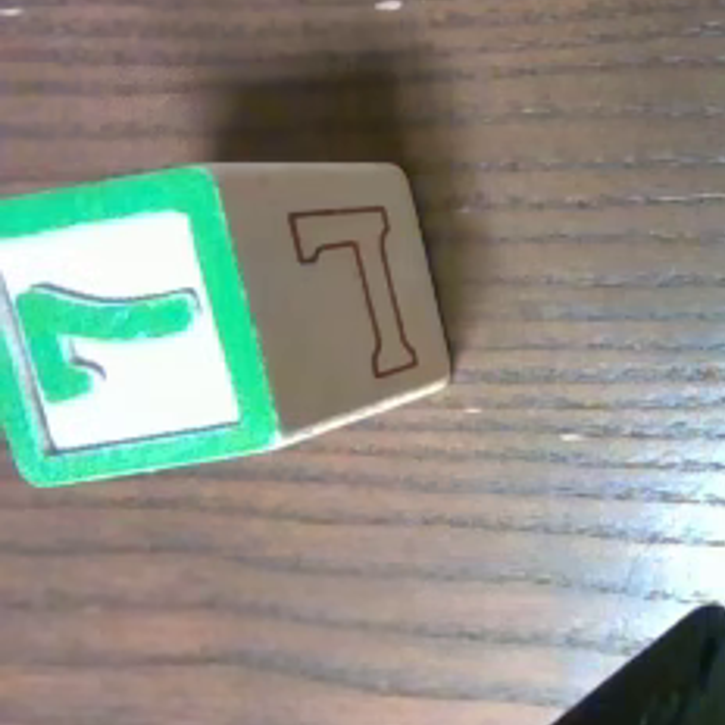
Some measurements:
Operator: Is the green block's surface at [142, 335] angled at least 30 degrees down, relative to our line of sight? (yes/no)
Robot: no
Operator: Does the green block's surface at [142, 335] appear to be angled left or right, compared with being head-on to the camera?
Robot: left
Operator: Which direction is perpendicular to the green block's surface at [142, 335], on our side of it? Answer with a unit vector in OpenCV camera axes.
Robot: (-0.56, 0.19, -0.80)
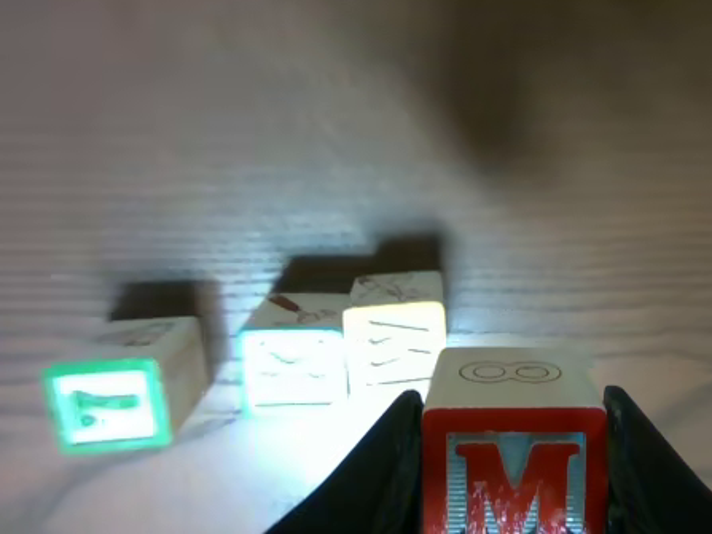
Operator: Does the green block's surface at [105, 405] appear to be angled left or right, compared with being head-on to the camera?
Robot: left
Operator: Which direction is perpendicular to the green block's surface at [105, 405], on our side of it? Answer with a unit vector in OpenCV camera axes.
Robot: (-0.12, 0.25, -0.96)
